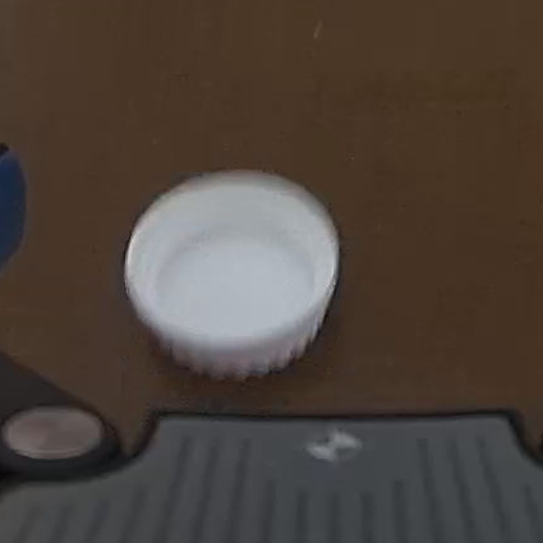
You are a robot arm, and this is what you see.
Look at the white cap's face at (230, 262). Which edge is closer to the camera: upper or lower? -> the lower edge
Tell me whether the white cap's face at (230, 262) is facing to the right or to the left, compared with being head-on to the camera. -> to the left
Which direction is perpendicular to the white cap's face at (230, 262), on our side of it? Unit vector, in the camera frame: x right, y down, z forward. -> [-0.10, -0.45, -0.89]
